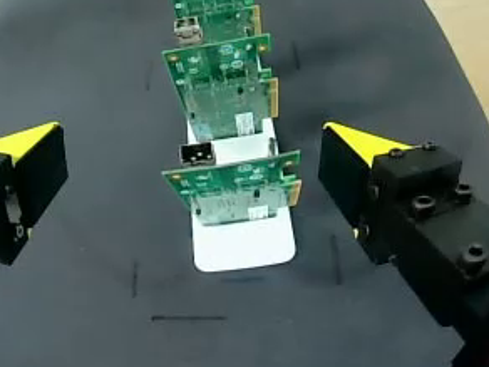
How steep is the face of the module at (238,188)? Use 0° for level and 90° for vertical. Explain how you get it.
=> Normal (right, down, forward): (0.13, 0.93, -0.33)
Up: (-0.09, -0.32, -0.94)
Result: 90°
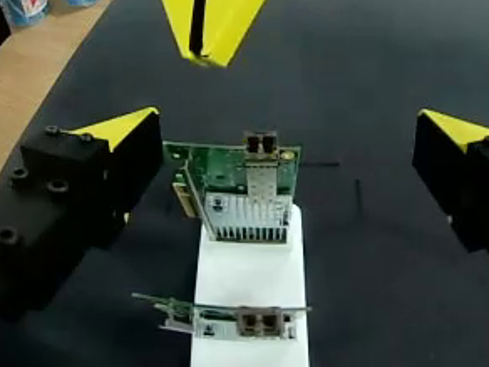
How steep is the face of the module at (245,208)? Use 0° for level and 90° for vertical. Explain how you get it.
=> Normal (right, down, forward): (-0.04, 0.88, -0.48)
Up: (-0.04, -0.45, -0.89)
Result: 88°
